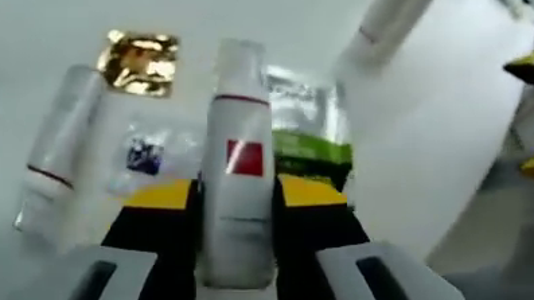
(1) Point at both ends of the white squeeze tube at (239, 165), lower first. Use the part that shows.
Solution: (234, 288) and (242, 41)
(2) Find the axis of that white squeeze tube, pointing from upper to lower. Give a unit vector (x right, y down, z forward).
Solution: [0.02, 0.92, -0.39]
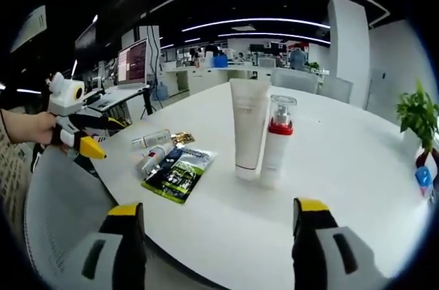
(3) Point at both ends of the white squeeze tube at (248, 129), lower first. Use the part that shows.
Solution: (245, 179) and (250, 79)
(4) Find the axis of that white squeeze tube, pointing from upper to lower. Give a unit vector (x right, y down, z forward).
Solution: [0.04, 0.86, 0.51]
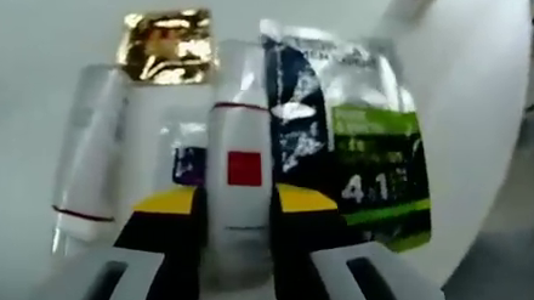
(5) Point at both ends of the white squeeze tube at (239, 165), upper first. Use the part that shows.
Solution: (240, 40) and (236, 288)
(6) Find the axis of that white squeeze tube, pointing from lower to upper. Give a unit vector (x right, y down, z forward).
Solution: [-0.04, -0.95, 0.31]
